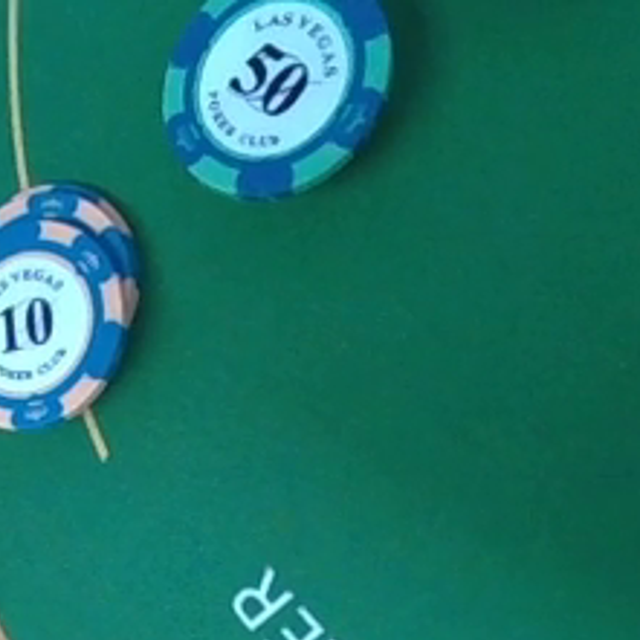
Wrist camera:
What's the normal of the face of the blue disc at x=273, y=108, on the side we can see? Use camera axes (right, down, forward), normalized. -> (-0.23, -0.28, -0.93)
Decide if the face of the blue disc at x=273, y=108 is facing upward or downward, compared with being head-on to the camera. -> Up.
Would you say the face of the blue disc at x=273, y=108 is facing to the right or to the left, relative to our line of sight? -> Left.
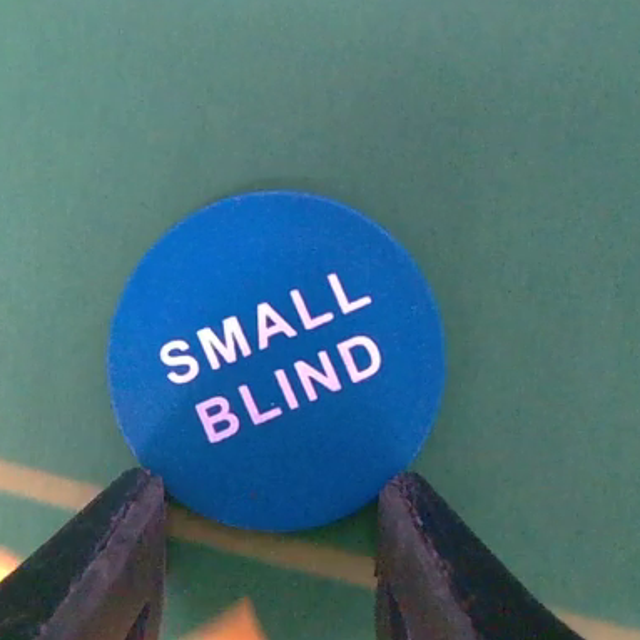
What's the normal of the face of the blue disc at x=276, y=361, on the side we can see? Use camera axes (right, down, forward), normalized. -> (0.05, 0.03, -1.00)
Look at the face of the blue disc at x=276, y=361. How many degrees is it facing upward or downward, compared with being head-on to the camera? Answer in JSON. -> {"direction": "down", "degrees": 5}
